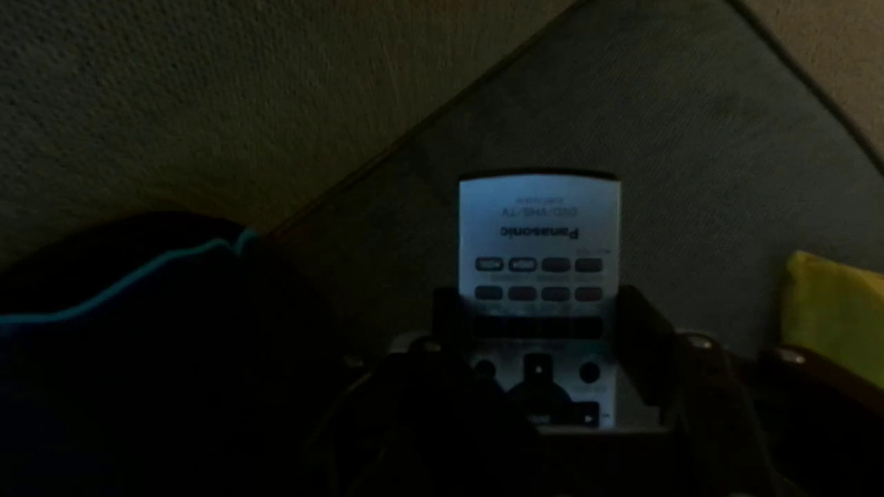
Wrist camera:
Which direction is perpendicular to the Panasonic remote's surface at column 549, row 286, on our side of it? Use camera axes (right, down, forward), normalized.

x=-0.07, y=0.01, z=-1.00

